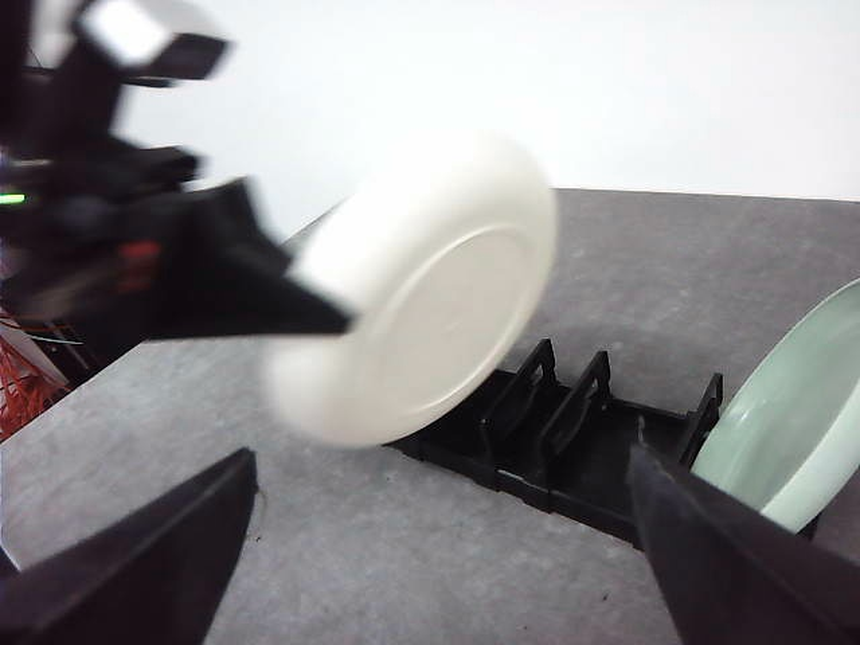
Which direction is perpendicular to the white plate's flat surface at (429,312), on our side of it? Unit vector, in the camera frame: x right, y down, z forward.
[0.65, 0.51, -0.56]
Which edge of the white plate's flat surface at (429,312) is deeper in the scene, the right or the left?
right
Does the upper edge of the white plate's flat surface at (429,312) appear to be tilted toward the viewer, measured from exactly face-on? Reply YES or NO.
YES
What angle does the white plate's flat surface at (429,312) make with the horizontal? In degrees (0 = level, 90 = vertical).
73 degrees
